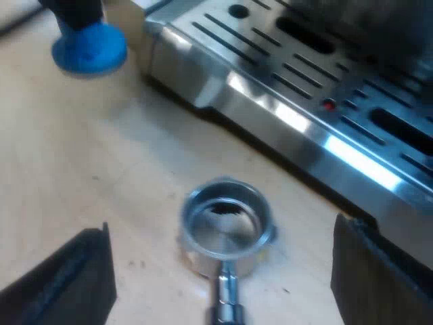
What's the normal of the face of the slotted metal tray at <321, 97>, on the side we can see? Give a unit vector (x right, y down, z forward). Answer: x=0.11, y=-0.55, z=-0.83
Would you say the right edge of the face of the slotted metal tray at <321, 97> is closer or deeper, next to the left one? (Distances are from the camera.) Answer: Deeper.
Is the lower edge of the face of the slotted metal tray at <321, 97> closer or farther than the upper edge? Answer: Closer.
